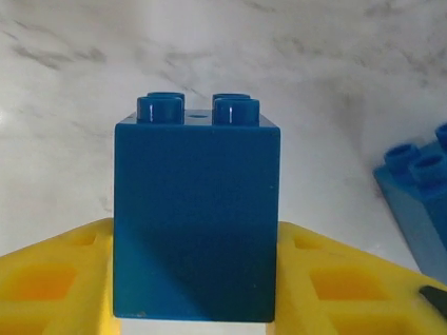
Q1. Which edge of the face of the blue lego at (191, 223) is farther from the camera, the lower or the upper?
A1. Lower.

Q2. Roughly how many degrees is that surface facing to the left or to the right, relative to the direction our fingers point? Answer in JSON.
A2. {"direction": "right", "degrees": 1}

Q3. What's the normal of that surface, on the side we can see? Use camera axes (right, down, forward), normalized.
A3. (0.08, 0.20, -0.98)

